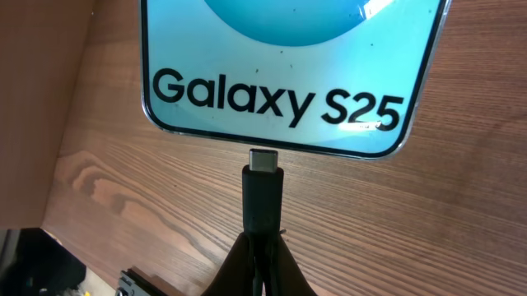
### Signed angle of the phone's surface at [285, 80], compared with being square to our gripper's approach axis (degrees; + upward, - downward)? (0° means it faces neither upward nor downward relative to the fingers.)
8

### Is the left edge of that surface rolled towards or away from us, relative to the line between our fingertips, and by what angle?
Away by 8 degrees

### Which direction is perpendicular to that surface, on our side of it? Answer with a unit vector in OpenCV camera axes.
(-0.13, 0.28, -0.95)

